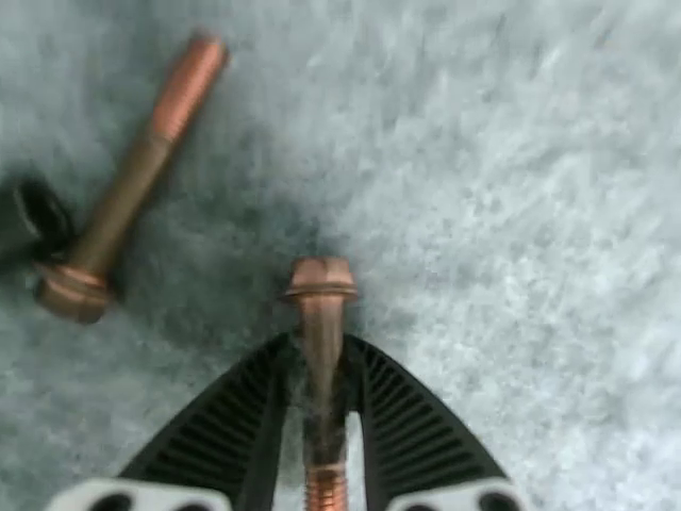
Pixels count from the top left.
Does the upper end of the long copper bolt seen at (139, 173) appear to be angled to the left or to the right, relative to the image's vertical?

to the right

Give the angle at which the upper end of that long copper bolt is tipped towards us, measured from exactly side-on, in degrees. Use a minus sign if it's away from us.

-2

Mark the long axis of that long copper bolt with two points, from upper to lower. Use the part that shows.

(215, 37) and (60, 315)

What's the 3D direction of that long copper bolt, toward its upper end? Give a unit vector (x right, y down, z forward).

x=0.45, y=-0.89, z=0.08

